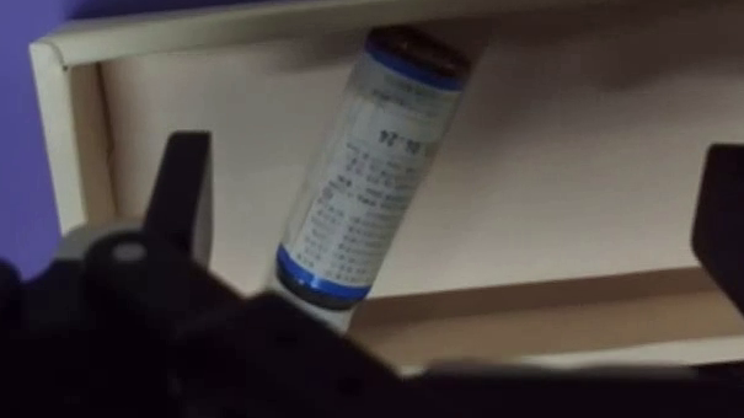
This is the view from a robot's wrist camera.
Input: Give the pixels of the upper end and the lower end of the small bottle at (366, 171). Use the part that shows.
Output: (428, 34) and (302, 312)
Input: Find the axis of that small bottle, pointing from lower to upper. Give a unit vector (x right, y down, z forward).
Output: (0.40, -0.84, -0.36)
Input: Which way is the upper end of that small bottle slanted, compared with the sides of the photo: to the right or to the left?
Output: right
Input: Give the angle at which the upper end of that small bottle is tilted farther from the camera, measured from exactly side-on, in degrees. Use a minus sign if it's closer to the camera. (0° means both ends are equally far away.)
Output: -20
